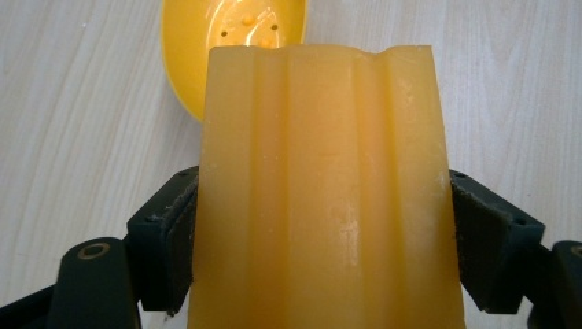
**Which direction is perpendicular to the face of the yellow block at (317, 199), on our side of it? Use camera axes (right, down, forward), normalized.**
(-0.02, -0.19, -0.98)

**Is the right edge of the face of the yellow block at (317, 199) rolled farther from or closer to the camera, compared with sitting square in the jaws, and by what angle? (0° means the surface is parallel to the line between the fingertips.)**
closer by 1°

